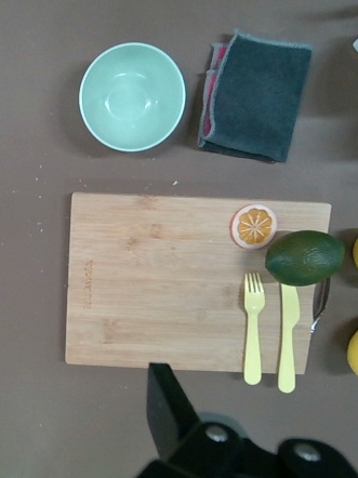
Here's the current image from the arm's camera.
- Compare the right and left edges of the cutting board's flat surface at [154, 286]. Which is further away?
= right
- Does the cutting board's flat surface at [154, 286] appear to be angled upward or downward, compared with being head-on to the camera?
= down
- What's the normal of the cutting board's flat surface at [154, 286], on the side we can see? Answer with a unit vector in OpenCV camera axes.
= [0.23, 0.23, -0.95]
